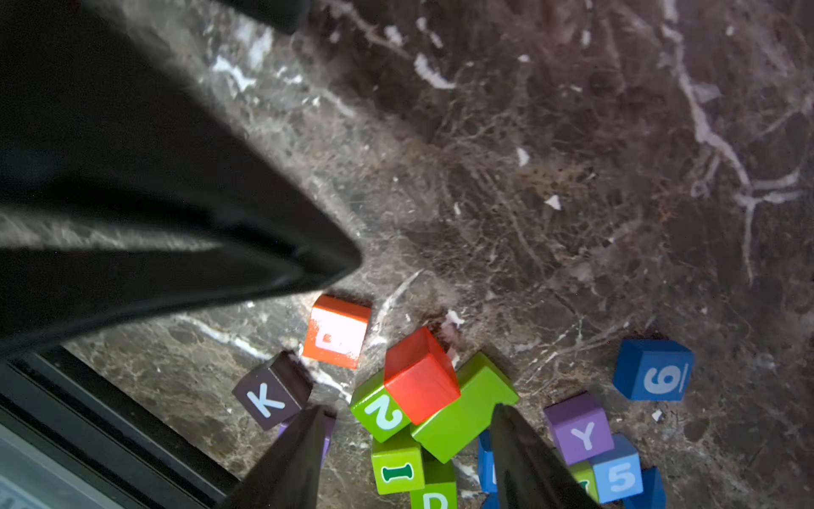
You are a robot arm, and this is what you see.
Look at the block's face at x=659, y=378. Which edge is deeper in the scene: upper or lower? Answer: lower
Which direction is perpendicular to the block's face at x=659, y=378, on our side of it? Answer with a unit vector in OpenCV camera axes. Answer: [0.03, 0.22, -0.98]
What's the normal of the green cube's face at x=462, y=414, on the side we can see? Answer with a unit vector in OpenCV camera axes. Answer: [0.05, 0.20, -0.98]
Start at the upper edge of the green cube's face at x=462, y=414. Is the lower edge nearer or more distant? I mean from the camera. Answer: more distant
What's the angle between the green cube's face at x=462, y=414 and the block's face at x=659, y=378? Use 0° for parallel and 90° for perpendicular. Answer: 1 degree
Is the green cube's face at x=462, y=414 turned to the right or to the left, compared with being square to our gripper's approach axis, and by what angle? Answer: 2 degrees right
